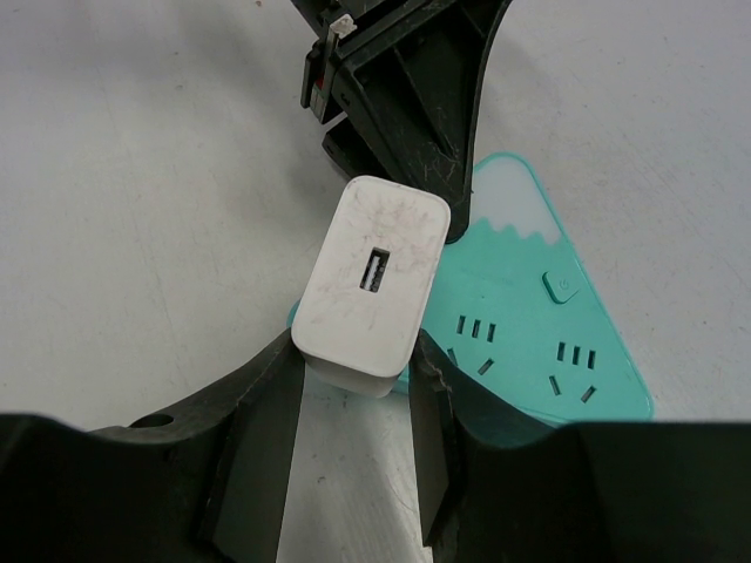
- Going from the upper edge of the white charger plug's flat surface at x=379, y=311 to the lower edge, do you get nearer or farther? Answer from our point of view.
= Nearer.
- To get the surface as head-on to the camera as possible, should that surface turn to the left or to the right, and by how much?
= Turn it 2 deg left.
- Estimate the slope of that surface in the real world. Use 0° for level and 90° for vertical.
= 12 deg.
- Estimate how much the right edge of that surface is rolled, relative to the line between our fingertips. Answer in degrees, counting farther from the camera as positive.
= 1
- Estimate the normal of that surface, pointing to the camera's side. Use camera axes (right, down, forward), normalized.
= [0.02, -0.30, -0.95]
